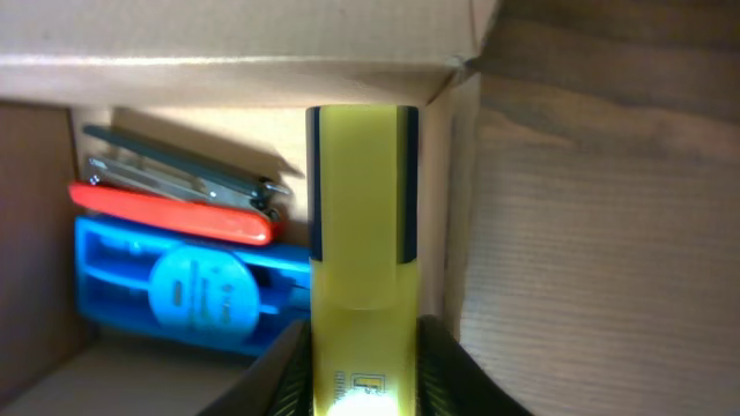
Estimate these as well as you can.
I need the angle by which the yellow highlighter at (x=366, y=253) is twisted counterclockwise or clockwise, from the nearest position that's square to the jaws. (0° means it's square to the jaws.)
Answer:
0°
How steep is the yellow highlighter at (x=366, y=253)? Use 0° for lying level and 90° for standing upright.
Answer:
6°
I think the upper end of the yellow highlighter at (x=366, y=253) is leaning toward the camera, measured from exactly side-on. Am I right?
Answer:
yes
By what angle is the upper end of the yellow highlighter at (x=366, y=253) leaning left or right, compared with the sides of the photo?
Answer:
1° right
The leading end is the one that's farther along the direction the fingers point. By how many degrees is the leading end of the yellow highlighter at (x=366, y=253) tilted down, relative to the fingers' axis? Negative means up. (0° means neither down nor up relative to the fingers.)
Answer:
-71
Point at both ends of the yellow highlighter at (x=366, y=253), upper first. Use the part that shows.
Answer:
(x=367, y=105) and (x=364, y=415)
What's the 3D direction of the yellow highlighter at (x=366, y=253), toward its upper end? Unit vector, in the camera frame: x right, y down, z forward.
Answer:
[0.01, -1.00, -0.10]
